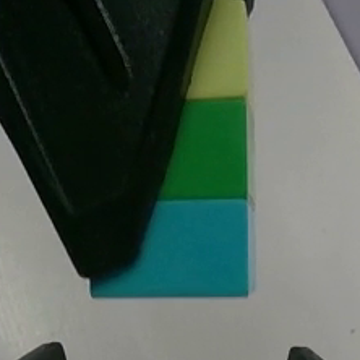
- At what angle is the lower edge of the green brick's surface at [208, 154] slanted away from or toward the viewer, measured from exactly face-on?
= 5° toward the viewer
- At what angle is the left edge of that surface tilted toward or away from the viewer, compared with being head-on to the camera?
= 1° away from the viewer
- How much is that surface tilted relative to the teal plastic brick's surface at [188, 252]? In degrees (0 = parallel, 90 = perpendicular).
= 0°
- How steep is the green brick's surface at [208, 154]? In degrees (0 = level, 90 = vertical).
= 37°
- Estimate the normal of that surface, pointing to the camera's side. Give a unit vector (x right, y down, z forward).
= [-0.07, -0.06, -1.00]
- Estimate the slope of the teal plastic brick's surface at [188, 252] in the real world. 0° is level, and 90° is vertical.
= 37°
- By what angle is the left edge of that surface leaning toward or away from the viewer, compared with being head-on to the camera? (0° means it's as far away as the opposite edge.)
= 3° away from the viewer
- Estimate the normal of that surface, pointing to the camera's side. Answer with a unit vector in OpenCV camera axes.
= [-0.07, -0.05, -1.00]
